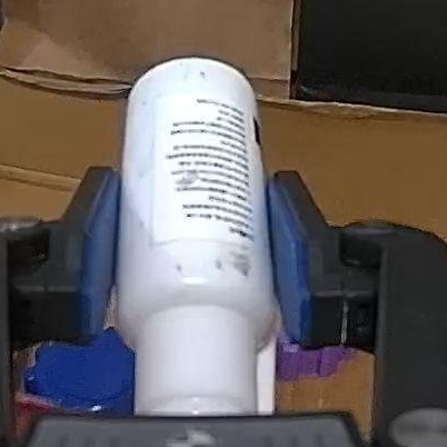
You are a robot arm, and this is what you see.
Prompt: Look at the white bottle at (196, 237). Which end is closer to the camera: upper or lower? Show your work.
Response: Ends: upper (193, 58); lower (199, 415)
Axis, lower to upper (right, down, forward): (-0.04, -0.70, 0.71)
Result: Lower.

